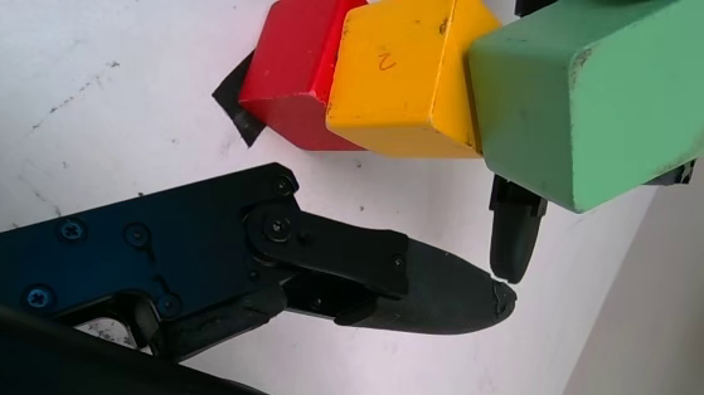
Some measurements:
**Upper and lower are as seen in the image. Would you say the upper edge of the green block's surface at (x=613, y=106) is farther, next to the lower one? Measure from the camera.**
No

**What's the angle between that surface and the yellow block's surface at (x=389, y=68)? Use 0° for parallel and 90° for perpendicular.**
70°

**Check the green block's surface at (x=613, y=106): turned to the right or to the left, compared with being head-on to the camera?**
Right

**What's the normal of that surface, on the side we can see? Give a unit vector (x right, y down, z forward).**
x=0.41, y=0.34, z=-0.85

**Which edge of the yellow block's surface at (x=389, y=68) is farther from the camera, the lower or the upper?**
Upper

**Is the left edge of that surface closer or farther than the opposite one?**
Farther

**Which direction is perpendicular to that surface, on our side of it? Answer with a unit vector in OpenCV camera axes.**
x=-0.59, y=-0.22, z=-0.78

